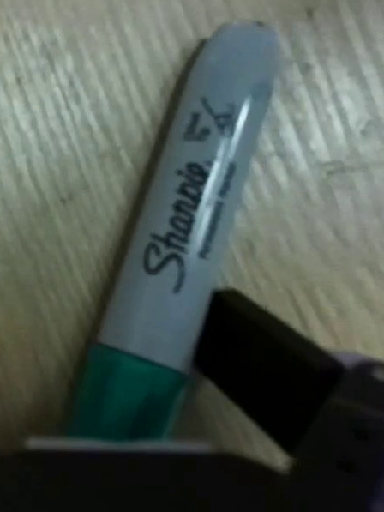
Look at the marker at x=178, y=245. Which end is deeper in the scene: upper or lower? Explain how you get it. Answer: Ends: upper x=249, y=21; lower x=112, y=451
Axis, lower to upper (right, down, forward): [0.27, -0.93, 0.26]
Result: The upper end
